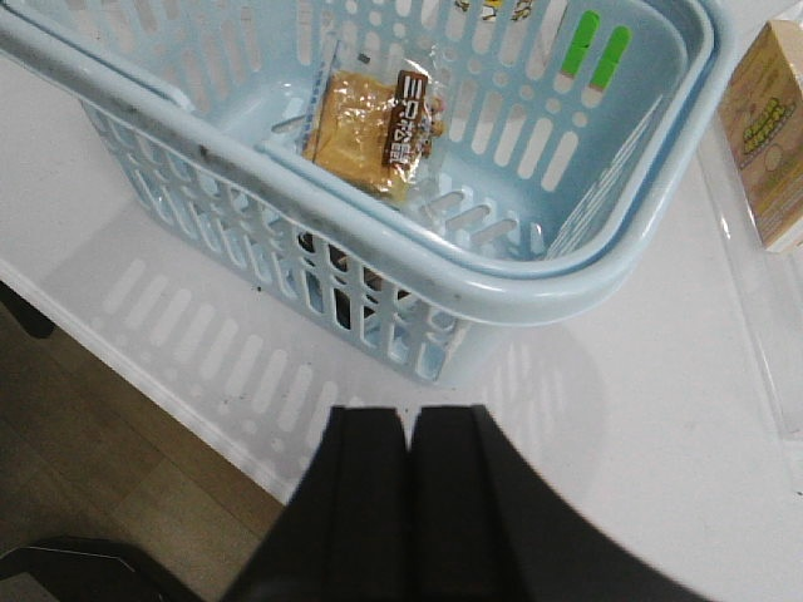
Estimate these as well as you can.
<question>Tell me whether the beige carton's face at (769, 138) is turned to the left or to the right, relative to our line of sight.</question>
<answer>left</answer>
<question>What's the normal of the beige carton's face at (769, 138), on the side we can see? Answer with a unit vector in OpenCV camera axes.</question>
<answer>x=-0.99, y=-0.06, z=-0.10</answer>
